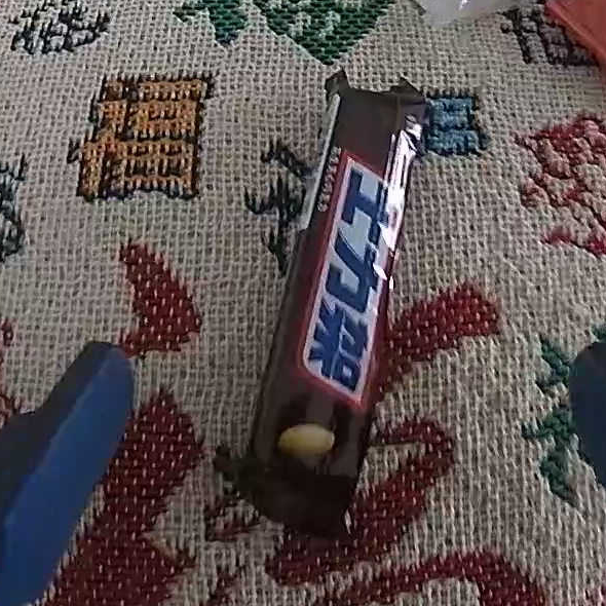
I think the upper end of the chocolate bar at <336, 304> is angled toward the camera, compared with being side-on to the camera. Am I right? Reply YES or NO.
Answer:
NO
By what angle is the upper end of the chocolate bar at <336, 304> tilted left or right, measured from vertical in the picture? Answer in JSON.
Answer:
{"direction": "right", "degrees": 12}
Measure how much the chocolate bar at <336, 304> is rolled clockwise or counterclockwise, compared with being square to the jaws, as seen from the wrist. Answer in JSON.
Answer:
{"direction": "clockwise", "degrees": 15}
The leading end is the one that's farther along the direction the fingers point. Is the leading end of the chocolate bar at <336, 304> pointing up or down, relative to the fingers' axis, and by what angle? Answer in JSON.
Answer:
{"direction": "up", "degrees": 48}
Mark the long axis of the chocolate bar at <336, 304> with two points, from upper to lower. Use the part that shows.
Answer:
<383, 79> and <289, 528>
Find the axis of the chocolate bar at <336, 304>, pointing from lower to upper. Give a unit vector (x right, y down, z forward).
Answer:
[0.22, -0.95, 0.24]
